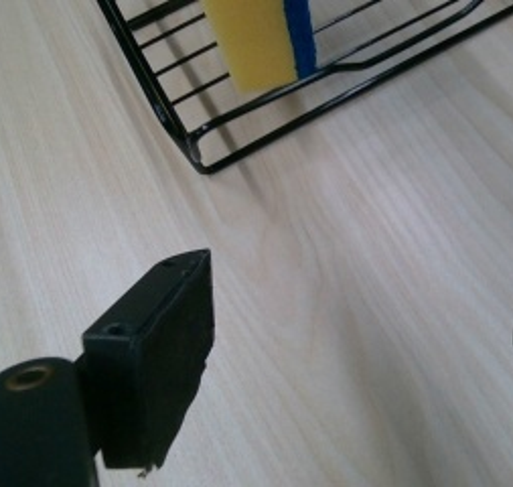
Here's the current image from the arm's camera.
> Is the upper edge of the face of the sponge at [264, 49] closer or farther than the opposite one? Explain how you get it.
Normal (right, down, forward): (0.17, 0.93, -0.32)
Result: closer
